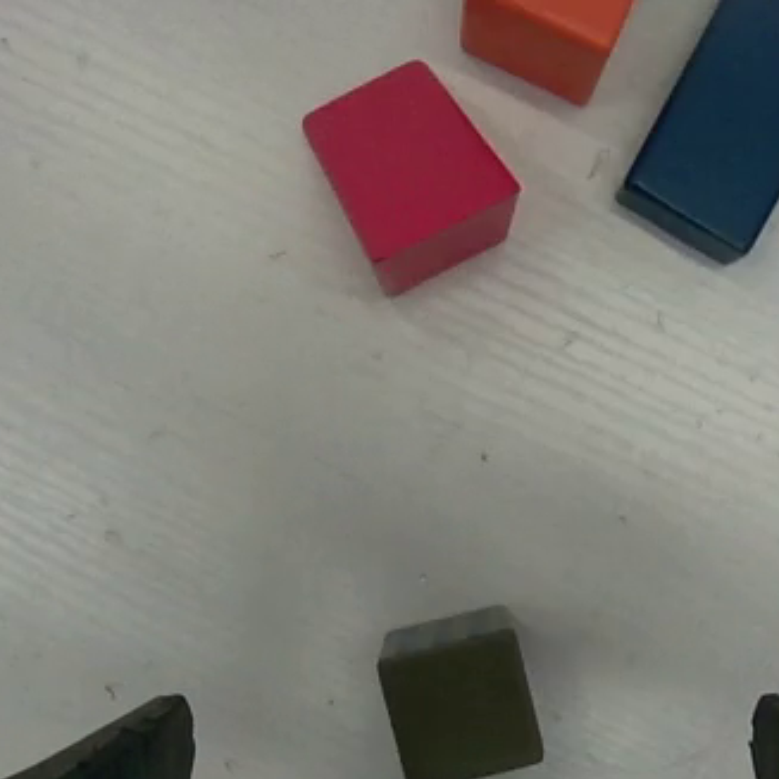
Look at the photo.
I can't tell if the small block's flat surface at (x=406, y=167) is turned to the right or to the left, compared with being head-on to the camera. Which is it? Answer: Left
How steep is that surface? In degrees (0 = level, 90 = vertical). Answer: 44 deg
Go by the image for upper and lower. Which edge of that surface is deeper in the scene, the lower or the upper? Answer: Upper
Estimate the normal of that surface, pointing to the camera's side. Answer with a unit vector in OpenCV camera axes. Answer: [-0.35, -0.66, -0.67]
